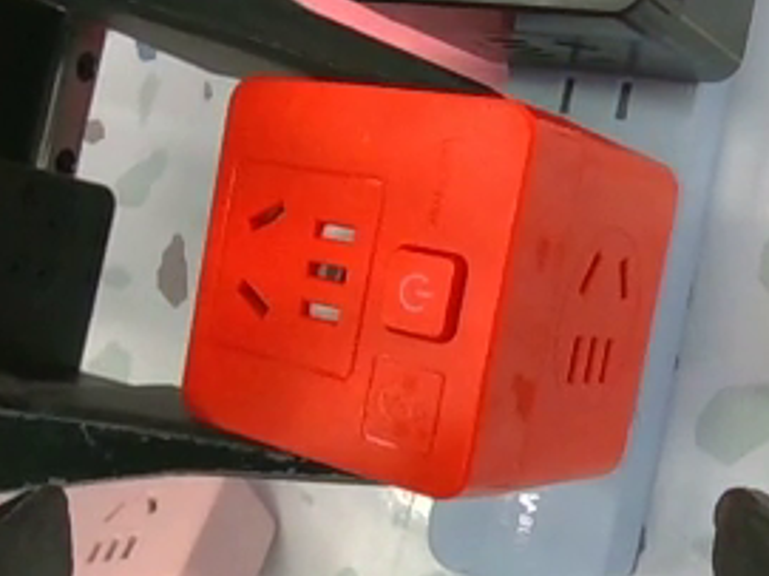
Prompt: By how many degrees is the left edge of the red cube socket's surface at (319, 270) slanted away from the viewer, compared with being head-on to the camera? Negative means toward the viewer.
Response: 38

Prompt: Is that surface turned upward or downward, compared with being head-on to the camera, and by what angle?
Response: Up by 6°

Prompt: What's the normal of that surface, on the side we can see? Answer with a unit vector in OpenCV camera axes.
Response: x=-0.57, y=-0.07, z=-0.82

